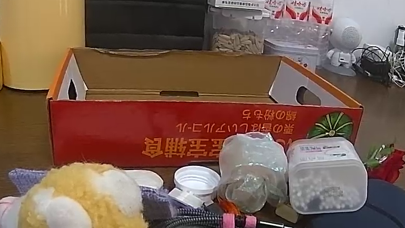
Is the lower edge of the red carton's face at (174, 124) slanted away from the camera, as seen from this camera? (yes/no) Yes.
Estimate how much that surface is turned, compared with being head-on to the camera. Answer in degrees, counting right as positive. 10
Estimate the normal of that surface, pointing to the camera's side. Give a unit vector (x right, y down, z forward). [0.22, 0.41, -0.89]
